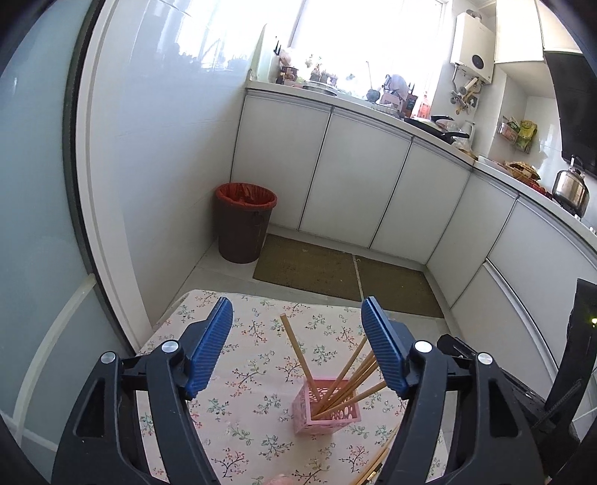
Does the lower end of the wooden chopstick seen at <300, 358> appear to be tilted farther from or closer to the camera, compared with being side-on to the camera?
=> farther from the camera
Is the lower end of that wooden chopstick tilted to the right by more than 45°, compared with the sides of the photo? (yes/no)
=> no
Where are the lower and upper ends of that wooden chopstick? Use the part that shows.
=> <320, 401> and <282, 313>
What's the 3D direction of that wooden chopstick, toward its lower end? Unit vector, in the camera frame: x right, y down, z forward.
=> x=0.32, y=0.94, z=0.09
